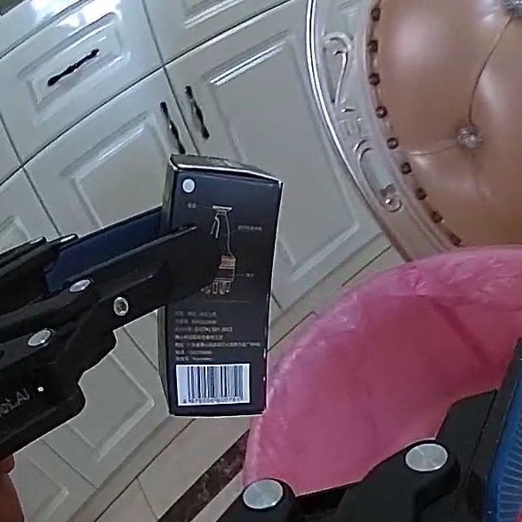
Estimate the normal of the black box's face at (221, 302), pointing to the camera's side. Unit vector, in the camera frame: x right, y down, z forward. [0.27, 0.24, -0.93]
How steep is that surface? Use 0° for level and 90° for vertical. 79 degrees.
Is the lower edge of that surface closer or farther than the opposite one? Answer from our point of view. Farther.
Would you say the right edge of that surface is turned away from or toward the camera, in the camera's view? Away.
